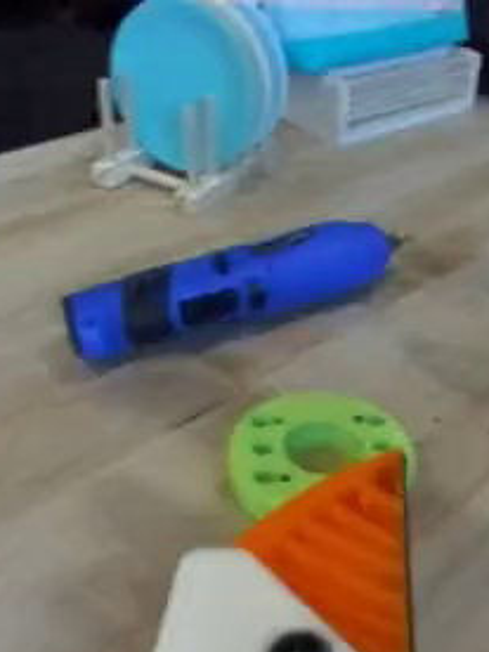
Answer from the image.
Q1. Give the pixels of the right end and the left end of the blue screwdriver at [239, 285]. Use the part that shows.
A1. [400, 242] and [67, 331]

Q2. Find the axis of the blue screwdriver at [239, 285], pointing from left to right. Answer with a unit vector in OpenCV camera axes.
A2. [0.89, -0.27, 0.36]

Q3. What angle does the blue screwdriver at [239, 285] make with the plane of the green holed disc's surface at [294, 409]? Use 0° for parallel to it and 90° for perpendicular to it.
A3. 2°.

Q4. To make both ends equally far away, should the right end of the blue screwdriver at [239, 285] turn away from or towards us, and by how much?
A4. Turn it towards us by 23°.

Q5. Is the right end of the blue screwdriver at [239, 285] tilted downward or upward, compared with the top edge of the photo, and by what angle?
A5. Up by 15°.

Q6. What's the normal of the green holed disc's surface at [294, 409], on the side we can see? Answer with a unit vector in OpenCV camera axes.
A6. [0.02, -0.81, -0.58]

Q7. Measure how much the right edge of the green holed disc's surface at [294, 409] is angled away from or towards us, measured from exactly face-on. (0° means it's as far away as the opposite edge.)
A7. Away by 4°.

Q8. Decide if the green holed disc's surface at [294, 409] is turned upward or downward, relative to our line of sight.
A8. Up.

